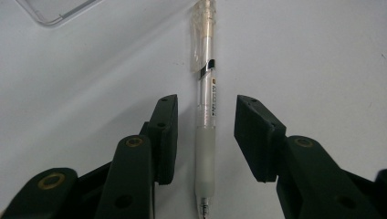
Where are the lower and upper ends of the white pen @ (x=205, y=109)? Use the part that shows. (x=205, y=218) and (x=204, y=0)
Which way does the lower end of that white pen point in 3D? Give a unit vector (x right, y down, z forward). x=-0.01, y=0.98, z=-0.19
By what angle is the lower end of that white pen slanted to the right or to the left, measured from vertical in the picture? 0°.
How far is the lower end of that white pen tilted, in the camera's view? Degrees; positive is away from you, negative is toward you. -14
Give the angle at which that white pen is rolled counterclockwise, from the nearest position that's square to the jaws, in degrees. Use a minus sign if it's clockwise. 0
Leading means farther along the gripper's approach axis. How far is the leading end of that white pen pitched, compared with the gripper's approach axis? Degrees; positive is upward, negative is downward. 62
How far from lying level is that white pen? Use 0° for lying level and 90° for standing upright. 2°.
